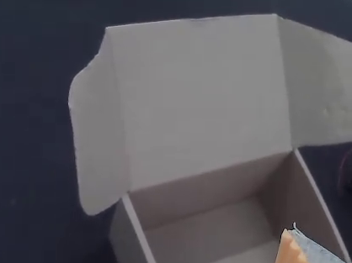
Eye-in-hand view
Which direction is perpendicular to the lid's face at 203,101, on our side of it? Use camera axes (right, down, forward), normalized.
(0.40, 0.07, -0.91)
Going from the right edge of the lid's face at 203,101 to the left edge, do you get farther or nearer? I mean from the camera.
nearer
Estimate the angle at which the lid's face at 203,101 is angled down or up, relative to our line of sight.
down by 1°
